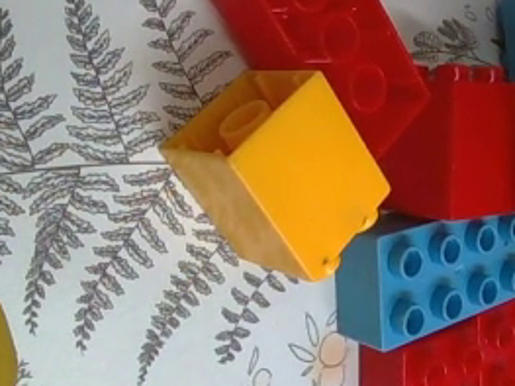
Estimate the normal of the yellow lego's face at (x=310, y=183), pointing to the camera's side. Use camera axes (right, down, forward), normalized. x=0.54, y=0.13, z=-0.83
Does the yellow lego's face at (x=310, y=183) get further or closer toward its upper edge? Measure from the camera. Closer.
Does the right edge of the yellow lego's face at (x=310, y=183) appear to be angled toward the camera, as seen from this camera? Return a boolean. False
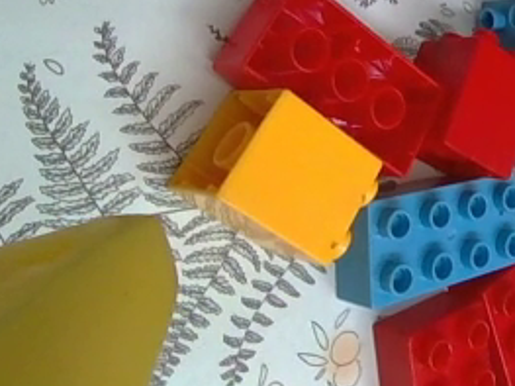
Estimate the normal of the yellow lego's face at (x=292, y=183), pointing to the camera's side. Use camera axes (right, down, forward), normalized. x=0.45, y=0.10, z=-0.89
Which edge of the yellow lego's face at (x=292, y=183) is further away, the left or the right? The right edge.
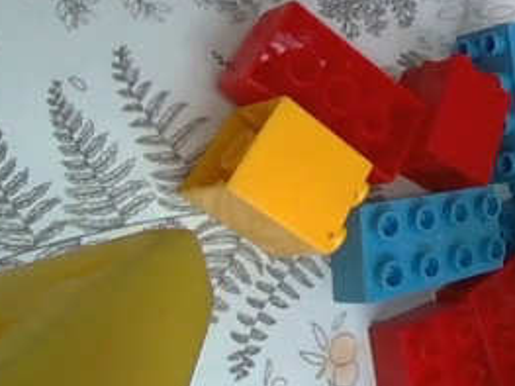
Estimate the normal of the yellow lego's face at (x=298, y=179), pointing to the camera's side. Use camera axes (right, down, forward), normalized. x=0.46, y=-0.04, z=-0.88
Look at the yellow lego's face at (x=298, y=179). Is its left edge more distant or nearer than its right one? Nearer.
